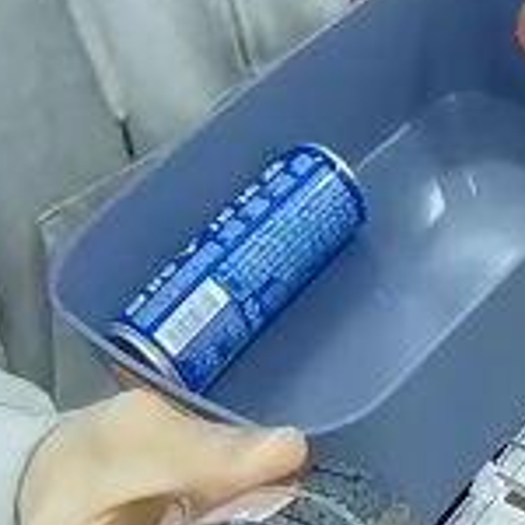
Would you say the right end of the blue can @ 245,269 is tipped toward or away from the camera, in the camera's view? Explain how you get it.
Ends: right 350,171; left 144,371
Axis, left to right (right, down, forward): (0.67, -0.62, 0.41)
Result: Away from the camera.

